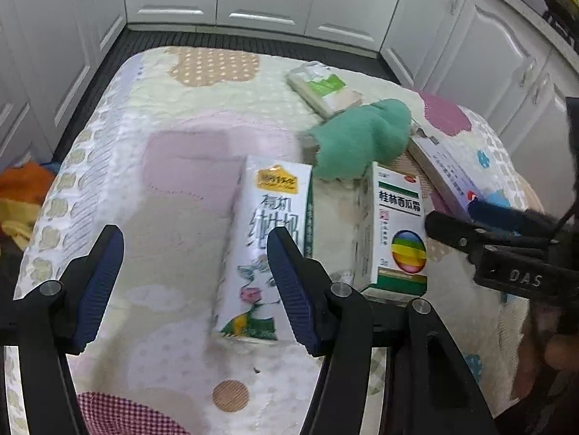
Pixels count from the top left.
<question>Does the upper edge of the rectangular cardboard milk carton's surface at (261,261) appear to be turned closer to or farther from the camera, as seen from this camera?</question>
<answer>farther</answer>
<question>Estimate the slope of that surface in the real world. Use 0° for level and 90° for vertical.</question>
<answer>4°</answer>
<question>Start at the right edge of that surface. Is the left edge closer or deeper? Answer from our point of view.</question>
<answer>closer</answer>
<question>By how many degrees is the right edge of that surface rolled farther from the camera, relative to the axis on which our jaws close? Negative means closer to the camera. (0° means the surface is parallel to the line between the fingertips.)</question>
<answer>-4</answer>
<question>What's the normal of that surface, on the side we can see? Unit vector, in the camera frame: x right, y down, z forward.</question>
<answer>(0.22, -0.46, -0.86)</answer>
